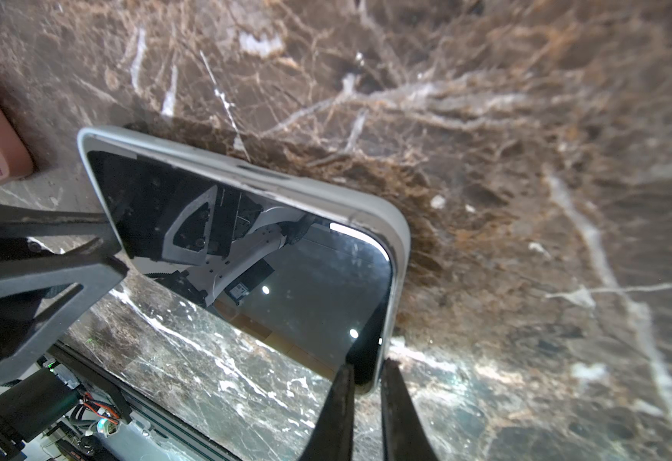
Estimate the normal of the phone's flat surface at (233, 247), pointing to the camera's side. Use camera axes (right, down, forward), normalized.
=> (-0.47, 0.43, -0.77)
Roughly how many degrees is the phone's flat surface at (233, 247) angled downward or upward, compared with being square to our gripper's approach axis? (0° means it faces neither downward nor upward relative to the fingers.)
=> 0°
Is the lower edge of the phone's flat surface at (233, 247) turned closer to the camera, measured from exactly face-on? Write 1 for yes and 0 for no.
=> 0
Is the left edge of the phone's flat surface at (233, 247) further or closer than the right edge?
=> Further
